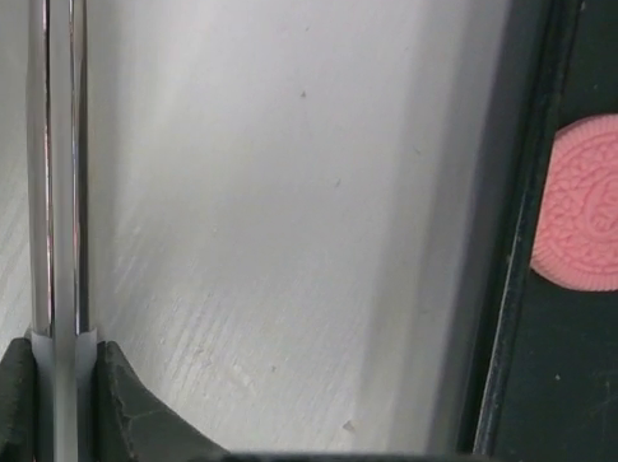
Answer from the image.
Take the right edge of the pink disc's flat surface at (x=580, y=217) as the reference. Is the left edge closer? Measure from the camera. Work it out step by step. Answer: Normal (right, down, forward): (0.34, 0.01, -0.94)
Result: yes
